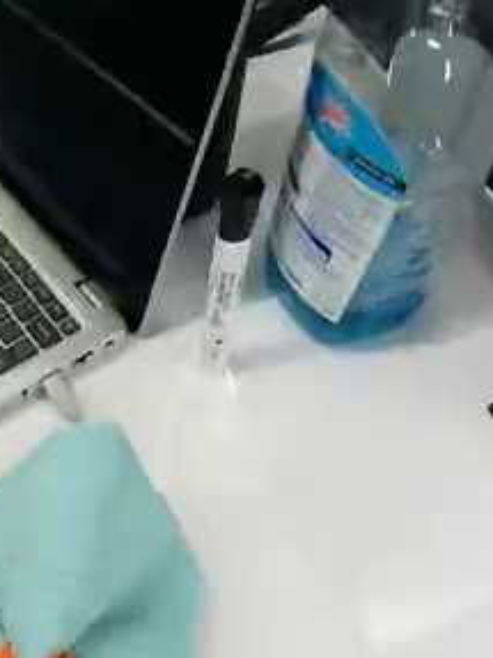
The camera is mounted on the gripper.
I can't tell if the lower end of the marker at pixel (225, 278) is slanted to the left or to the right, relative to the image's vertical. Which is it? to the left
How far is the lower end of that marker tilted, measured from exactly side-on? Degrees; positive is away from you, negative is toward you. 42
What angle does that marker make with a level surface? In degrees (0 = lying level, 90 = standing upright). 89 deg
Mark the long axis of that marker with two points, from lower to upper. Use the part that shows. (208, 371) and (245, 170)
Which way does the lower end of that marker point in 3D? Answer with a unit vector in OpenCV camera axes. [-0.13, 0.70, 0.70]
